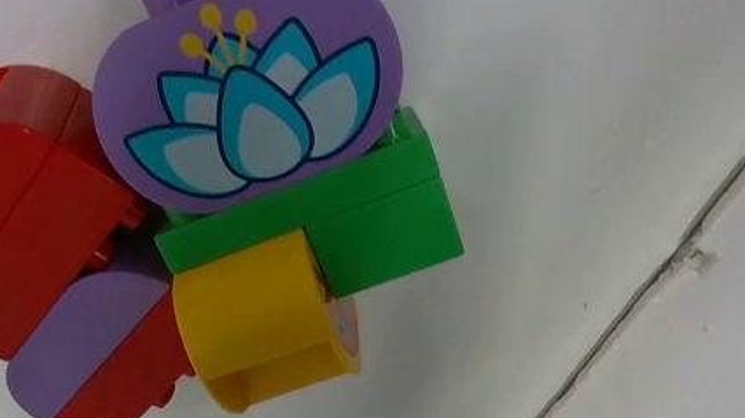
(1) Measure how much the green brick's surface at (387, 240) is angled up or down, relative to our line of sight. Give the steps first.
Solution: Normal (right, down, forward): (0.07, 0.30, -0.95)
Result: Down by 20°.
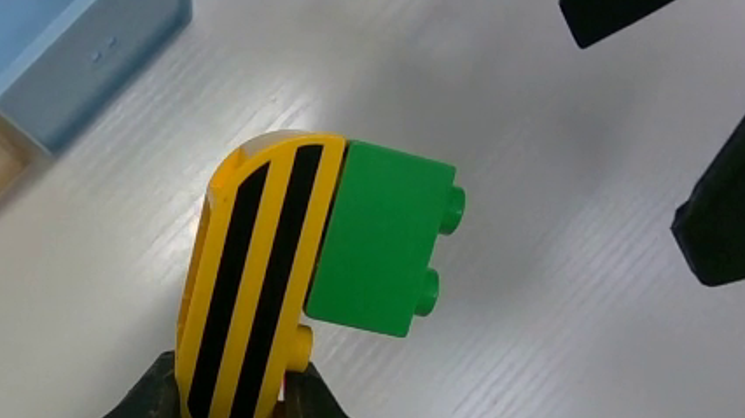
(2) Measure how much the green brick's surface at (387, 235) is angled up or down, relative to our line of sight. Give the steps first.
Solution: Normal (right, down, forward): (0.20, 0.09, -0.98)
Result: Down by 8°.
